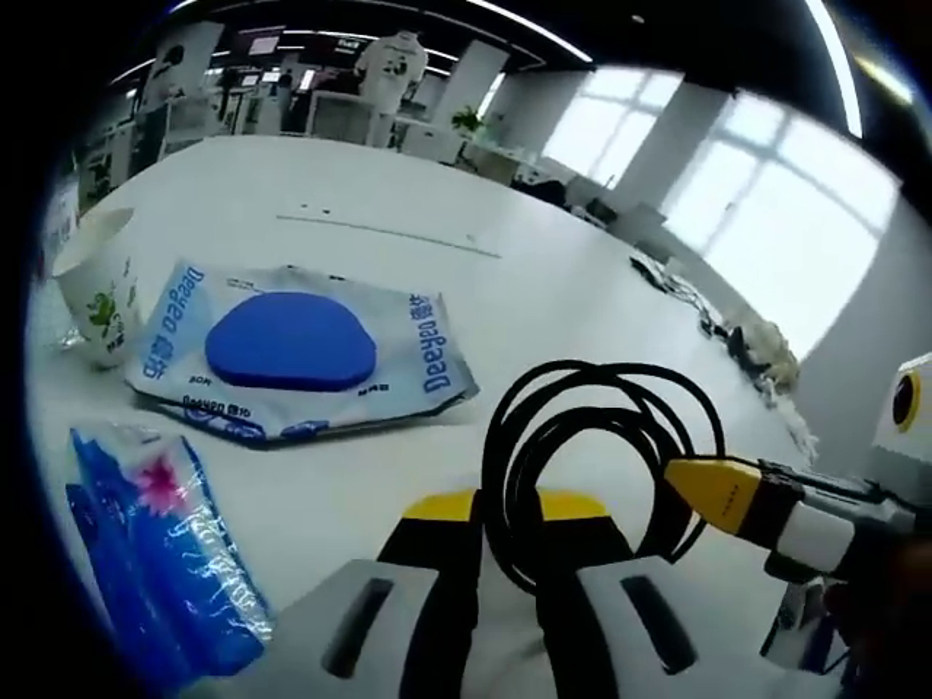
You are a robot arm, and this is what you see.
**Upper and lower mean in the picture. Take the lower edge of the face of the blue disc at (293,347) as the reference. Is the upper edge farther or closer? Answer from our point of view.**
Farther.

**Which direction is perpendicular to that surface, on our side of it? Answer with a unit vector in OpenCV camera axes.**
[0.38, -0.66, -0.65]

